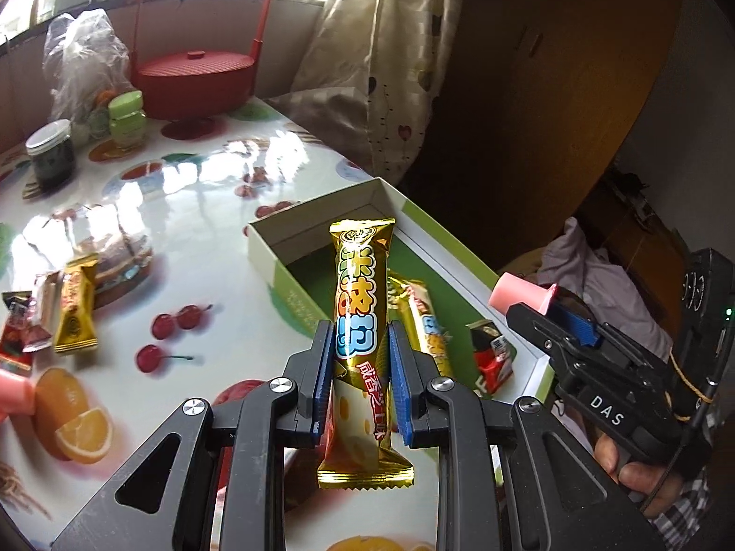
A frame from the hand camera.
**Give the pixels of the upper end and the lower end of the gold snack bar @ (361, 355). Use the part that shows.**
(362, 219) and (358, 489)

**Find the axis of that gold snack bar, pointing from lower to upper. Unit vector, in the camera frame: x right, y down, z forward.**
[0.00, -0.87, 0.49]

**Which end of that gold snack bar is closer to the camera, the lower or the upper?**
Lower.

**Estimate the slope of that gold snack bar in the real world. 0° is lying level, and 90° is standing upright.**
9 degrees.

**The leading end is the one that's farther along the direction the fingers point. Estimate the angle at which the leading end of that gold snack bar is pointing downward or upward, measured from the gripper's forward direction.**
41 degrees up.

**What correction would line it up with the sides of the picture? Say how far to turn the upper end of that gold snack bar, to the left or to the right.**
Turn it 1 degree left.

